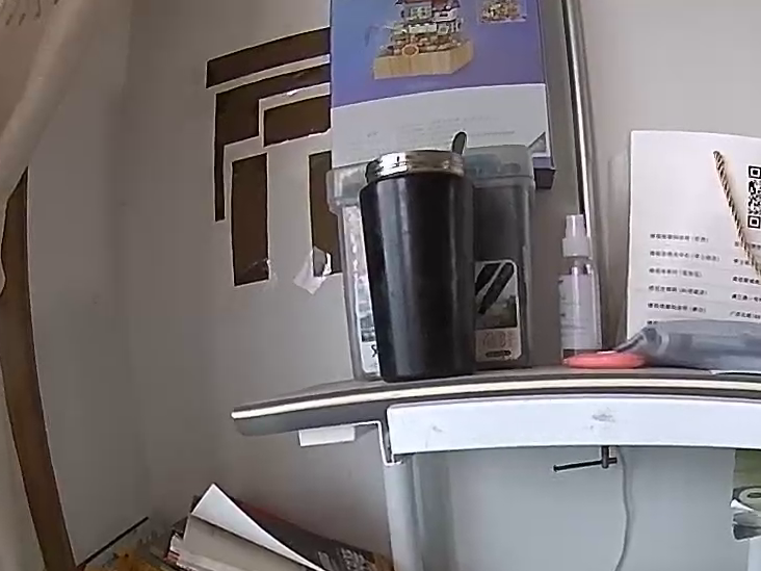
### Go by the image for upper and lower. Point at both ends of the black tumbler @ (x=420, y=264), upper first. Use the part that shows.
(x=412, y=151) and (x=430, y=378)

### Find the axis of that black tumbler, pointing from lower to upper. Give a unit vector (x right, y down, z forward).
x=-0.11, y=-0.99, z=0.09

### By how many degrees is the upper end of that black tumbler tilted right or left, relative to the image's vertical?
5° left

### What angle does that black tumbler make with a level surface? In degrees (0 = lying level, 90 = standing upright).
89°

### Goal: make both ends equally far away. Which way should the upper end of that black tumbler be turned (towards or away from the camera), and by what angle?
turn it 7° towards the camera

